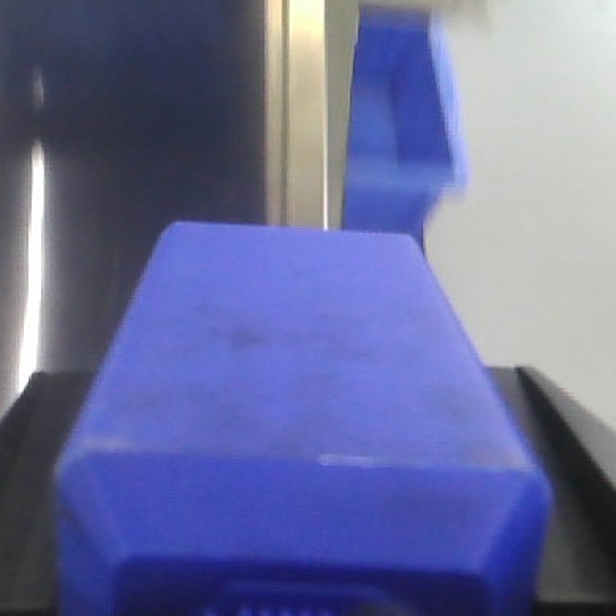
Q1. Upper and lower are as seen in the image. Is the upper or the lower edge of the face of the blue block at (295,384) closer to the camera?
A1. Lower.

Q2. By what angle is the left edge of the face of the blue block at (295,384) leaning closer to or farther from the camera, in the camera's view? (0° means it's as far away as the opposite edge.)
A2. Closer by 4 degrees.

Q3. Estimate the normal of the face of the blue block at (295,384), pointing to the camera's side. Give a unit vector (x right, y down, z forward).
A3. (0.04, -0.90, -0.43)

